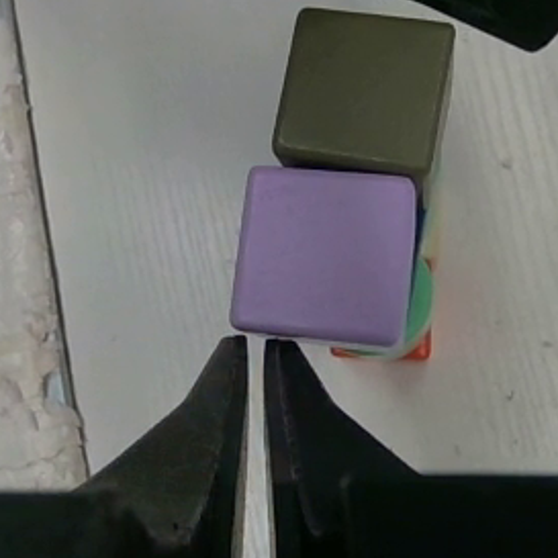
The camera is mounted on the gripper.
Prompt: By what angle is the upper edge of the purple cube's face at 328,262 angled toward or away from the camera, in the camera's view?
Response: away by 9°

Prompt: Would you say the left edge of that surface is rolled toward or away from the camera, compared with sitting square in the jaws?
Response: away

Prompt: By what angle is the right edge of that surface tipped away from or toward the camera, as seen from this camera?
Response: toward by 5°

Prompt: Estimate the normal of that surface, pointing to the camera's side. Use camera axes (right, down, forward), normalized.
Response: x=-0.14, y=-0.14, z=-0.98

